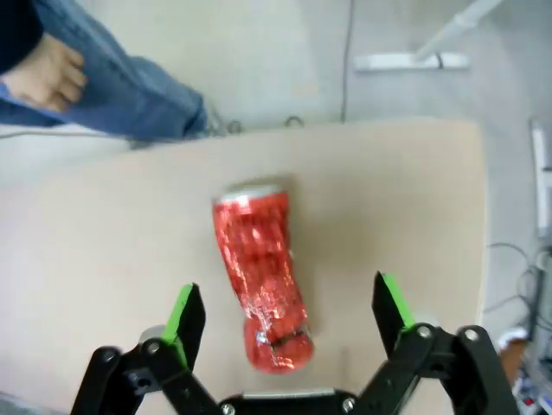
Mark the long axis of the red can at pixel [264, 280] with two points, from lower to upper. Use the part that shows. [288, 371] and [240, 188]
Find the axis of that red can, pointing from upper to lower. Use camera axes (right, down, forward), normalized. [0.22, 0.96, 0.16]
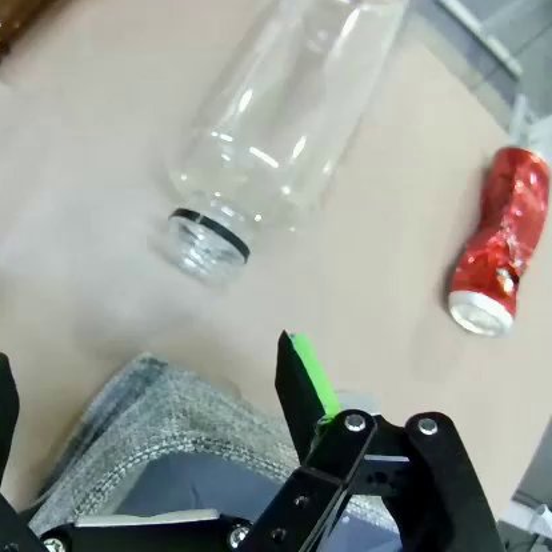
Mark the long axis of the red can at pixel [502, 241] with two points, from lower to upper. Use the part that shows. [467, 330] and [529, 150]
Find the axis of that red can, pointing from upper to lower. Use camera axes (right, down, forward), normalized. [-0.50, 0.84, -0.20]
